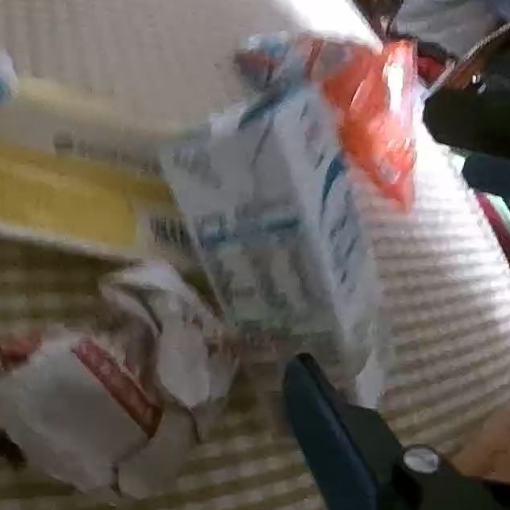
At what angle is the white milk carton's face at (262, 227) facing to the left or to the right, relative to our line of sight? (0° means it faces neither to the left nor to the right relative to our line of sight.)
left by 24 deg
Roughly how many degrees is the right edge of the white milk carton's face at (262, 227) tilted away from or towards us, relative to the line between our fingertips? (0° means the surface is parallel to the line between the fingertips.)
towards by 37 deg
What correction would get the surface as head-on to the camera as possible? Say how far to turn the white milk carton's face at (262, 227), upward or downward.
turn it up by 21 deg
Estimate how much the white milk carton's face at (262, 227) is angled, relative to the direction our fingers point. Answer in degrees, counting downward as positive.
10
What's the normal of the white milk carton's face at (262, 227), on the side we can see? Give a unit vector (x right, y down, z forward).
[-0.40, 0.37, -0.84]
